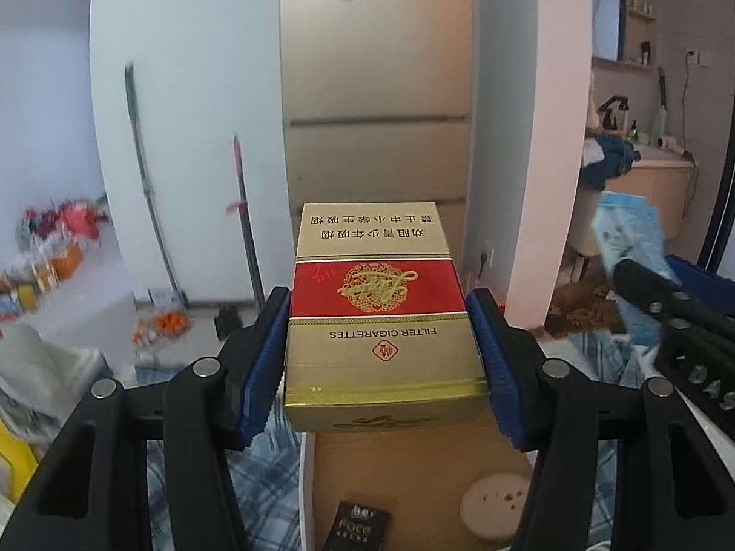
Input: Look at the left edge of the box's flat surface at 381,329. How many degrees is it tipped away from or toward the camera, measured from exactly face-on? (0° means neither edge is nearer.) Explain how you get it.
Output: Normal (right, down, forward): (0.01, -0.64, -0.76)
Result: 3 degrees toward
